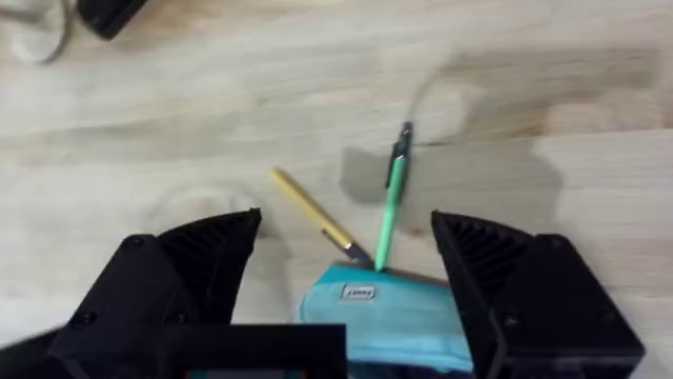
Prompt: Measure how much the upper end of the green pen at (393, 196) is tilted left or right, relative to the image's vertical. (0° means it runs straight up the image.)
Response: Right by 10°.

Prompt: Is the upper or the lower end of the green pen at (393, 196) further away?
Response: Lower.

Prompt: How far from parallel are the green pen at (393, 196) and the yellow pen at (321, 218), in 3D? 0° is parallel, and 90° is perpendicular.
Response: 57°.

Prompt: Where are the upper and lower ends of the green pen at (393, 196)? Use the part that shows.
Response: (406, 122) and (379, 270)

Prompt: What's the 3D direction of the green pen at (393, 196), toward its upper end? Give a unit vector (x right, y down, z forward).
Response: (0.15, -0.97, -0.19)

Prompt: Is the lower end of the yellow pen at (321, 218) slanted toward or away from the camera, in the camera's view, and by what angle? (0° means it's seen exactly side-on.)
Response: Toward by 7°.

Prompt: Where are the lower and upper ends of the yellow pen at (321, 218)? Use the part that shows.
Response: (371, 268) and (273, 169)

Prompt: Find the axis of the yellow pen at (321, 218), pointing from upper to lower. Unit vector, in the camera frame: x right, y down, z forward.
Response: (0.70, 0.70, -0.14)

